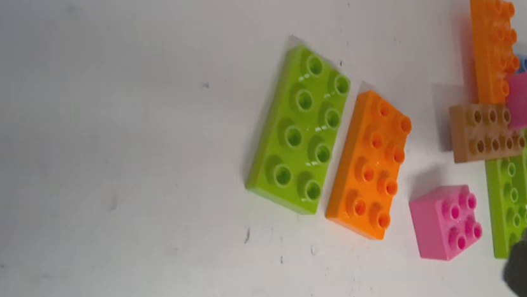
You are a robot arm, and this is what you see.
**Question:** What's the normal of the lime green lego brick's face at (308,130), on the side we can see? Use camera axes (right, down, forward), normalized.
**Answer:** x=0.49, y=-0.09, z=-0.87

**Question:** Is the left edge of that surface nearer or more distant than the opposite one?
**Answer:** Nearer.

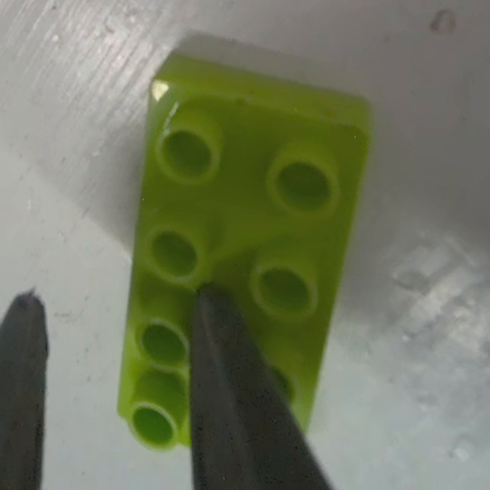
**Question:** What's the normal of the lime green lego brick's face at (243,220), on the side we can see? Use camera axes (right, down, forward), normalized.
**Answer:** x=-0.03, y=0.60, z=-0.80

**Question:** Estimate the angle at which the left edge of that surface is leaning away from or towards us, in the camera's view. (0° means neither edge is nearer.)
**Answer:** Away by 2°.

